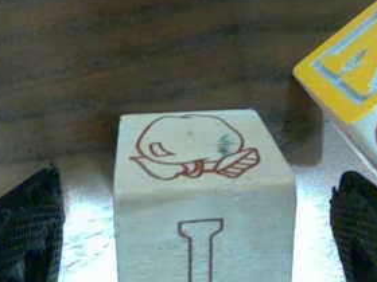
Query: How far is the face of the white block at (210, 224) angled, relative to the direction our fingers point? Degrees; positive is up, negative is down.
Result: 13
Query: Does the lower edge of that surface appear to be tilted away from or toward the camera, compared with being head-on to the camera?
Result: away from the camera
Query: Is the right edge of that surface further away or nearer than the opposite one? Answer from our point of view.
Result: further away
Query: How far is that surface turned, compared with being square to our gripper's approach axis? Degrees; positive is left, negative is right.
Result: -8
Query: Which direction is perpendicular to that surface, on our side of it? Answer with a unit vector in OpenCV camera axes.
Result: x=0.11, y=0.43, z=-0.90
